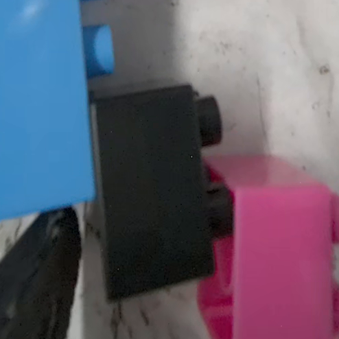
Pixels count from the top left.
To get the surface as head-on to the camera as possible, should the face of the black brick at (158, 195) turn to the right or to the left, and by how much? Turn it to the left by 8 degrees
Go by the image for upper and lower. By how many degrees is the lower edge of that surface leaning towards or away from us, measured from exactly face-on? Away from us by 15 degrees
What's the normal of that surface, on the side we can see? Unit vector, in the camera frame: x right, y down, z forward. (0.15, 0.21, -0.97)
